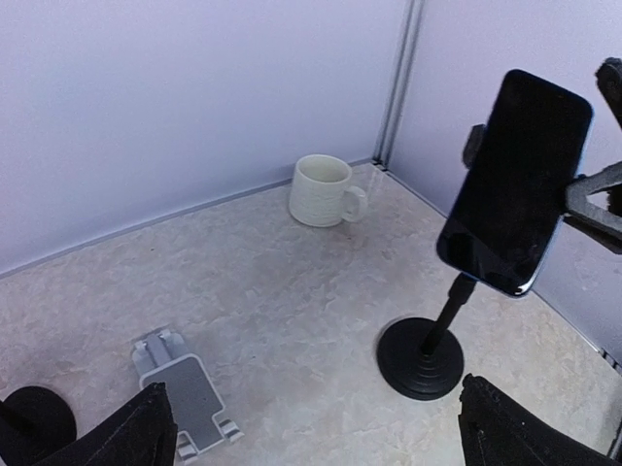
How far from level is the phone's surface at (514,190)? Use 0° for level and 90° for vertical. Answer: 57 degrees.
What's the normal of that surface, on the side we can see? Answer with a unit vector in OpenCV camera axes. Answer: [-0.52, -0.06, -0.85]
